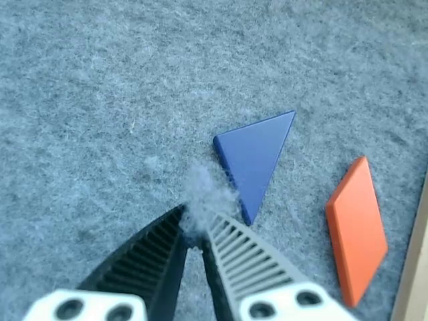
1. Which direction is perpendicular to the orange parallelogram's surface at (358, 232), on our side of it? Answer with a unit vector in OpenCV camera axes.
(0.17, -0.22, -0.96)
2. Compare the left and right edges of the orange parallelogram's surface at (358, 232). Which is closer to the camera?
left
